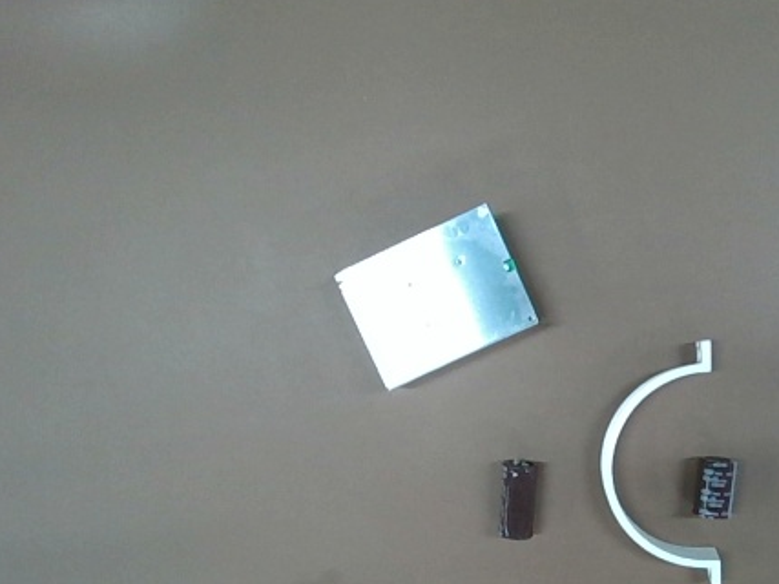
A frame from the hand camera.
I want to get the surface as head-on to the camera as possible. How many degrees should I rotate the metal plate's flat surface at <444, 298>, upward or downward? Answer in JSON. {"turn": "down", "degrees": 2}
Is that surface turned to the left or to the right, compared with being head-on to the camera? Left.
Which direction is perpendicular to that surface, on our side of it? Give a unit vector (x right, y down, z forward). x=-0.22, y=-0.04, z=-0.97
